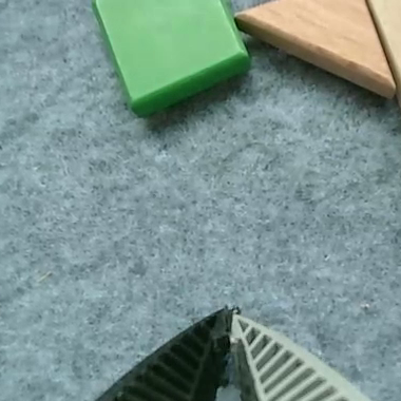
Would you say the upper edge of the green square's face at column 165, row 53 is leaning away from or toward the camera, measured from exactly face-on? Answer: Away
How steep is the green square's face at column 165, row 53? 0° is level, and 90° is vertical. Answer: 1°
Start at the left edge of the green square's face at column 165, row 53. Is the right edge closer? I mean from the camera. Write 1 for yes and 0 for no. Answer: 1
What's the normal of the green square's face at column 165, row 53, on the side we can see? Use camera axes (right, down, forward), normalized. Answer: [-0.22, -0.18, -0.96]
